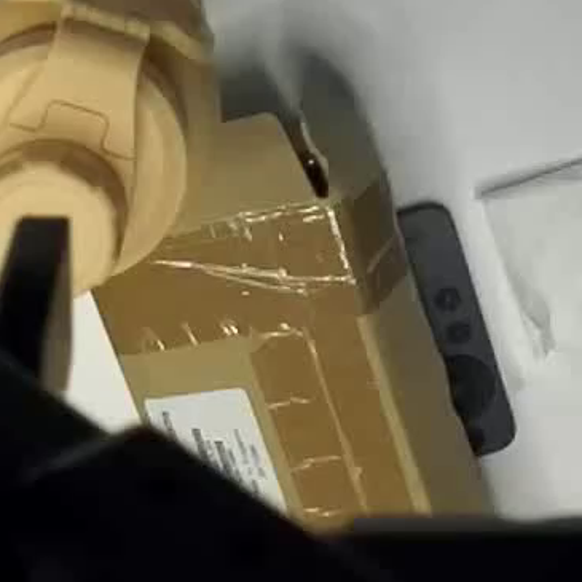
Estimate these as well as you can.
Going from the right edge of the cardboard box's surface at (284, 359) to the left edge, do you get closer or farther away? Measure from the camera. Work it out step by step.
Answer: Normal (right, down, forward): [-0.21, 0.48, -0.85]
Result: Farther away.
